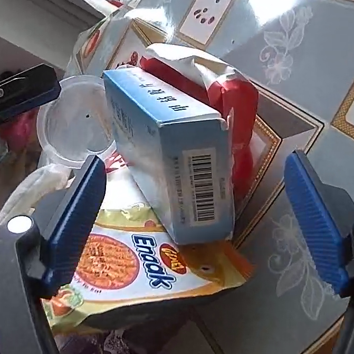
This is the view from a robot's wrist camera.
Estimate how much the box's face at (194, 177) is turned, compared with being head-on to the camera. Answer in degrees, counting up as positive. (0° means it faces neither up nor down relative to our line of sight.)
-31
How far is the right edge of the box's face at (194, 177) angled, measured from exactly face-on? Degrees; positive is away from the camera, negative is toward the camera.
4
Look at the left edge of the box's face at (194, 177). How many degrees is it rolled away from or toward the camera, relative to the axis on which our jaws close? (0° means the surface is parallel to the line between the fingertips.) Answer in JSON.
{"direction": "toward", "degrees": 3}
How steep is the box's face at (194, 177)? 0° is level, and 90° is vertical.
66°
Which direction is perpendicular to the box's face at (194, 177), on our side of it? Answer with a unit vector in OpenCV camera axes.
x=0.01, y=0.51, z=-0.86
